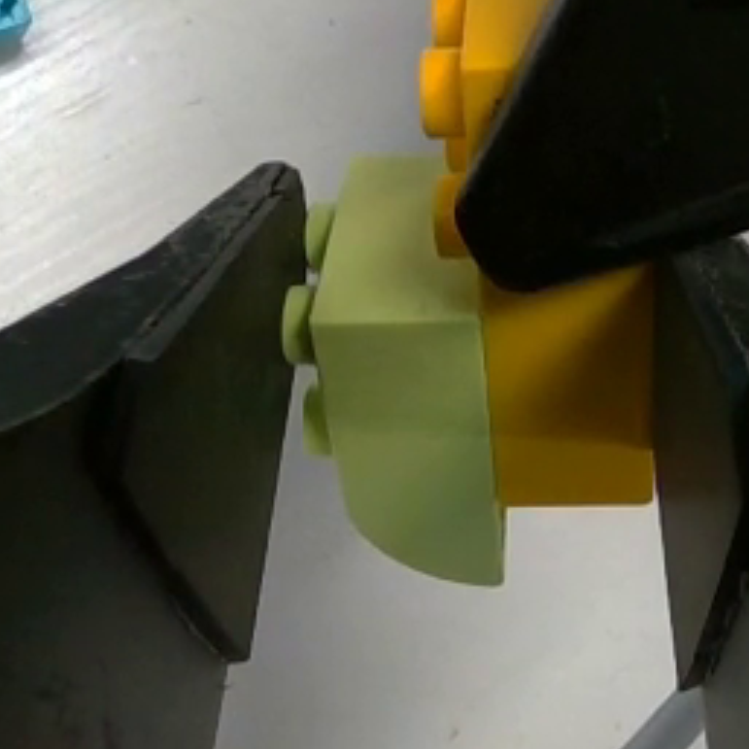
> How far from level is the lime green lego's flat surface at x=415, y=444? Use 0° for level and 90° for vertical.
43°.
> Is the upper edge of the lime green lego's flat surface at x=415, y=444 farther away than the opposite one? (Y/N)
N
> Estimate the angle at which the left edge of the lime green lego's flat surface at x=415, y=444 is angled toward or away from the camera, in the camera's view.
Away from the camera by 8°.
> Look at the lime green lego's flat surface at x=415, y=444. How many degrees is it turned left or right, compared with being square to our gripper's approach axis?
Left by 2°.
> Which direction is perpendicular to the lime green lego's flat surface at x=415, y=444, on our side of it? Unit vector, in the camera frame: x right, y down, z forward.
x=-0.14, y=0.61, z=-0.78
